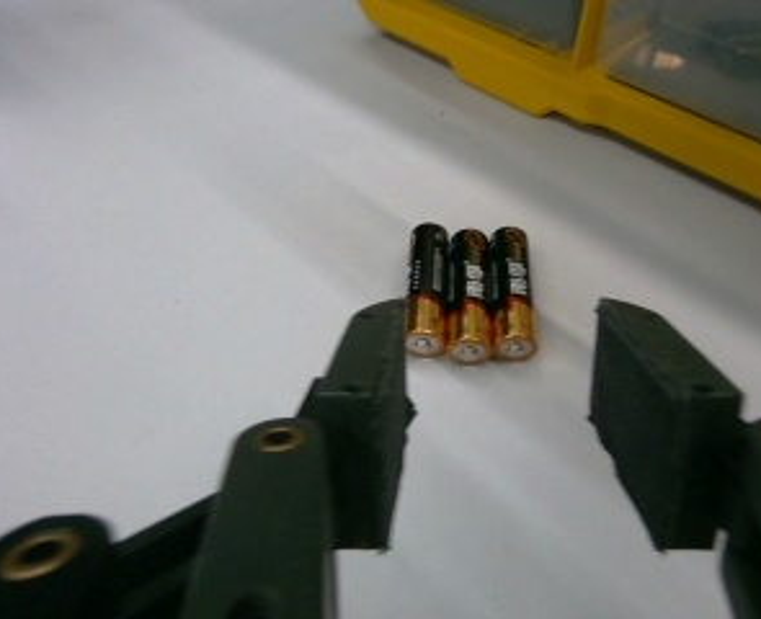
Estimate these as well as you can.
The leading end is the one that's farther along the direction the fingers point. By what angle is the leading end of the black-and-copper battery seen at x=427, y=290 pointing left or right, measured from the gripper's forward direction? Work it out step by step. Ends: upper x=429, y=225; lower x=425, y=354
Axis, lower to upper (right, down, forward): (0.07, -0.79, 0.61)
Fingers: (0.12, -0.31, 0.94)
Result: 1 degree left.
